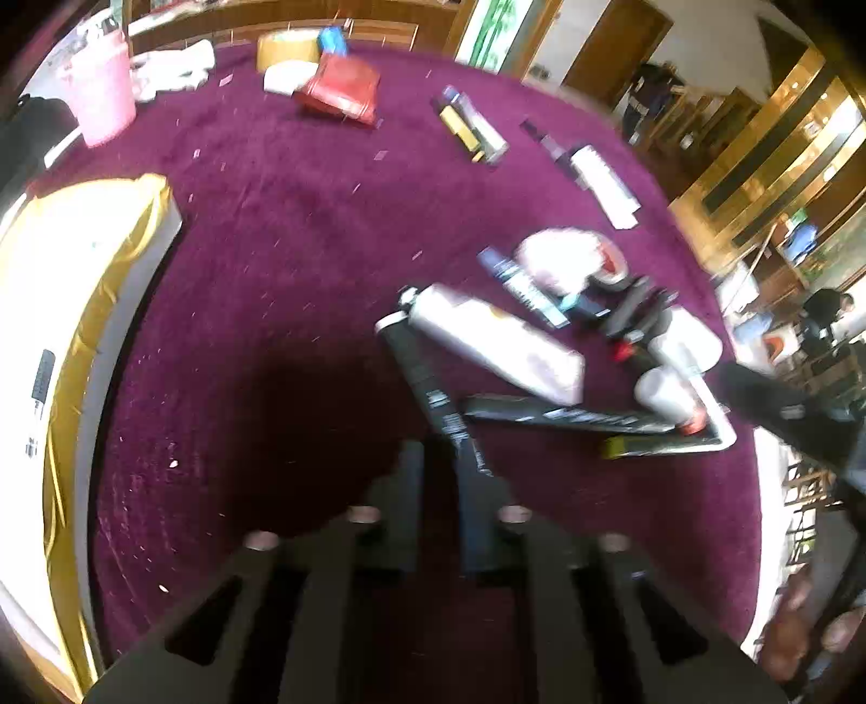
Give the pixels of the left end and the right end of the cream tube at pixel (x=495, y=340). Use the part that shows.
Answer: (x=403, y=291) and (x=585, y=392)
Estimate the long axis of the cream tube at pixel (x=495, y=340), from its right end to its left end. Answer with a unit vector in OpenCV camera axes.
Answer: [-0.88, -0.44, -0.20]
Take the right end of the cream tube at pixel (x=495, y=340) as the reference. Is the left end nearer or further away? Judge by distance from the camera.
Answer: nearer
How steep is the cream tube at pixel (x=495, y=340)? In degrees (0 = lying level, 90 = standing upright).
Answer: 8 degrees
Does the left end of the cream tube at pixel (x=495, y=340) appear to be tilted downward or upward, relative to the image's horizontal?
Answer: upward
